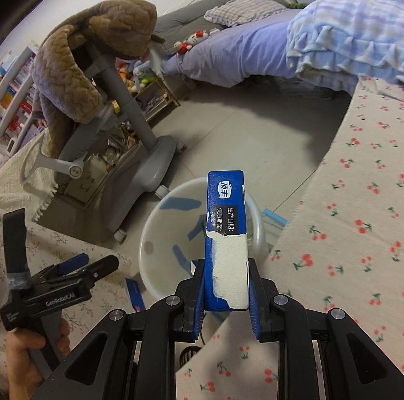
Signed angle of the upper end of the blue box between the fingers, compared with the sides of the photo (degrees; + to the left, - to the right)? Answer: 1
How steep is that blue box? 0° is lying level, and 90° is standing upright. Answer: 6 degrees
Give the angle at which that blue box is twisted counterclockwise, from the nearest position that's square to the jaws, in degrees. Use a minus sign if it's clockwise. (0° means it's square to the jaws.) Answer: 2
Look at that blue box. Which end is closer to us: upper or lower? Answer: the lower end
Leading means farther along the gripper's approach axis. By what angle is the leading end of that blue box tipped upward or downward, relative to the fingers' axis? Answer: upward by 53 degrees
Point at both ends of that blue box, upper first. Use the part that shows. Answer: (224, 170) and (227, 310)
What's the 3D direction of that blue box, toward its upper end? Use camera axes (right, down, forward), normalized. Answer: [0.03, -0.89, 0.46]
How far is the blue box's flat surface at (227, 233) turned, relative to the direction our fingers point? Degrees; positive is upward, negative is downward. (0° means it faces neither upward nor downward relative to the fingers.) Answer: 36
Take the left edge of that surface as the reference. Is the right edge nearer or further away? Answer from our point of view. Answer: nearer
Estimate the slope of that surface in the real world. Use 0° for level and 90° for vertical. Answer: 19 degrees
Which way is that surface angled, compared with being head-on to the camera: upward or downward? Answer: upward
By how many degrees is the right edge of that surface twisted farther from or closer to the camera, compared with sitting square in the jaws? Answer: closer to the camera by 9 degrees
